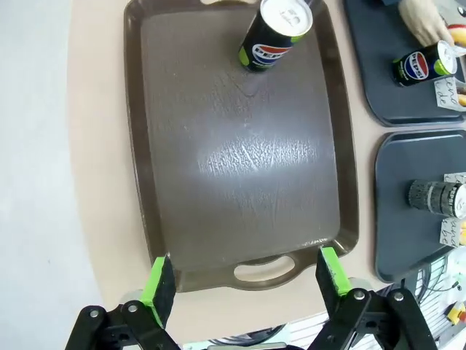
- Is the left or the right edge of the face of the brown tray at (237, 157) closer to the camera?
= Left.
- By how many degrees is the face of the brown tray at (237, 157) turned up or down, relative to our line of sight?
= 0°.
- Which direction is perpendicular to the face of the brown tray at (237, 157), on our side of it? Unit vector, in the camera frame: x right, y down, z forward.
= [0.17, 0.07, -0.98]
